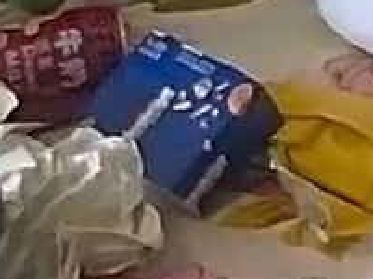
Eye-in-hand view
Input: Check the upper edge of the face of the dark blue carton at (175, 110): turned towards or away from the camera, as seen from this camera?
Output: away
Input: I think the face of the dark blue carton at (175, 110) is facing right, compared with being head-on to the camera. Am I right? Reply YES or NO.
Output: NO
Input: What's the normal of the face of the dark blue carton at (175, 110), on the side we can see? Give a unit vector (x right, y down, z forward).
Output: x=-0.51, y=-0.60, z=-0.61
